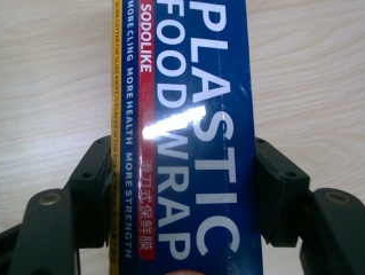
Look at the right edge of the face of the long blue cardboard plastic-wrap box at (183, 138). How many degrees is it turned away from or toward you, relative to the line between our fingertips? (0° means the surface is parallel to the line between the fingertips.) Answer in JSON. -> {"direction": "away", "degrees": 8}
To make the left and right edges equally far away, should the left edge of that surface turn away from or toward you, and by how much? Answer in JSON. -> {"turn": "away", "degrees": 14}
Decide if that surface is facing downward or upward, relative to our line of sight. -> up
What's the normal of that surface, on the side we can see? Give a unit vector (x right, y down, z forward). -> (0.24, -0.18, -0.95)
